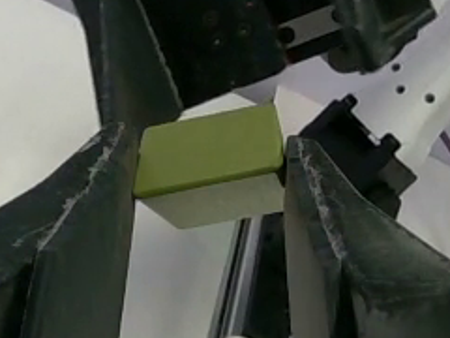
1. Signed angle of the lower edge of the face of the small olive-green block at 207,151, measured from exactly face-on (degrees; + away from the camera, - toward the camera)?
-44
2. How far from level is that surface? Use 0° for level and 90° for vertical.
36°.
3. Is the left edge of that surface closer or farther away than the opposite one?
Farther away.
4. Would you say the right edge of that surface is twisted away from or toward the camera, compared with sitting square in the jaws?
Toward the camera.
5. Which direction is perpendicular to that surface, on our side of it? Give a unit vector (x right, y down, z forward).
[-0.17, -0.67, -0.73]
